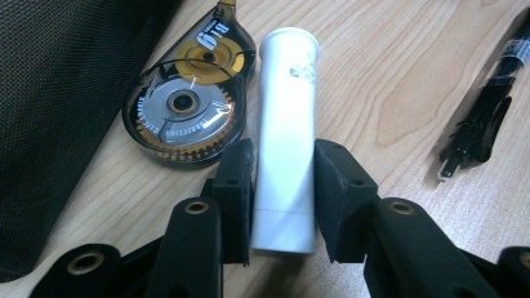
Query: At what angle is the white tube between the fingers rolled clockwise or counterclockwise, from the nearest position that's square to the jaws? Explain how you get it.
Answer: Ends: upper <291, 27>; lower <284, 251>
Axis, lower to upper (right, down, forward): [0.05, -0.96, 0.29]
Fingers: [-0.03, -0.30, 0.95]
Result: Clockwise by 4°.
